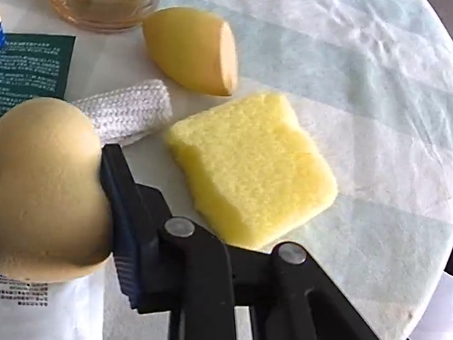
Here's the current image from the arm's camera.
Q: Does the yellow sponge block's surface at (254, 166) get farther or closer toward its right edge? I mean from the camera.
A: Farther
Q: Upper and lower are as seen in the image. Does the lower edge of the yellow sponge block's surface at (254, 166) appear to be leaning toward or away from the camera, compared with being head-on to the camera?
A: Toward the camera
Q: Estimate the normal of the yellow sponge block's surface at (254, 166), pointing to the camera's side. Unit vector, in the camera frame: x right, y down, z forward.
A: x=0.30, y=-0.40, z=-0.87
